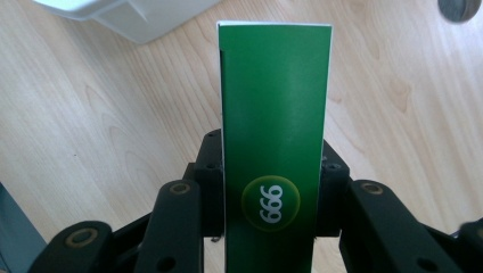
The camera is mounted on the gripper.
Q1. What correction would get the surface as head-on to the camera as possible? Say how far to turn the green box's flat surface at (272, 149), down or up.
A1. Turn it 17° up.

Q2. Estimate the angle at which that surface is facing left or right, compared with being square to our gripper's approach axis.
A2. 1° right.

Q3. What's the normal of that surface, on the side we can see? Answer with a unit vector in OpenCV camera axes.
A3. [0.02, 0.24, -0.97]

